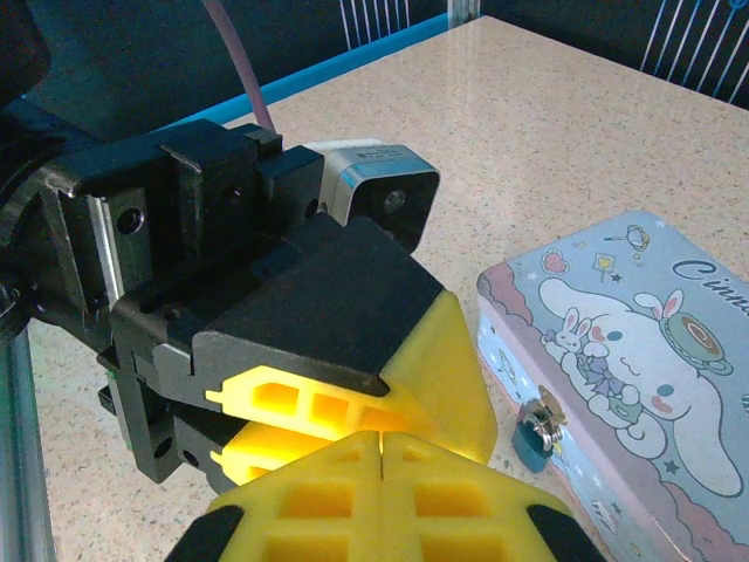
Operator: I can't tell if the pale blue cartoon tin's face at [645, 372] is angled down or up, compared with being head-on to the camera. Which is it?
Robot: up
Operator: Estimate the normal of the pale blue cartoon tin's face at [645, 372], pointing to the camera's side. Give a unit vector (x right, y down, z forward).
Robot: x=-0.13, y=-0.64, z=-0.75
